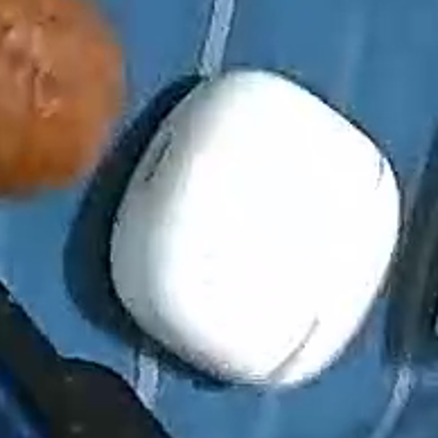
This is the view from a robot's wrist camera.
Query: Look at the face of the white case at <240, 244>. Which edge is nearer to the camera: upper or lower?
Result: upper
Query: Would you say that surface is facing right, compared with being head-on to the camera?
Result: yes
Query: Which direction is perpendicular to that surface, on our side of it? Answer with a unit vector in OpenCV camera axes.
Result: [0.53, 0.23, -0.82]
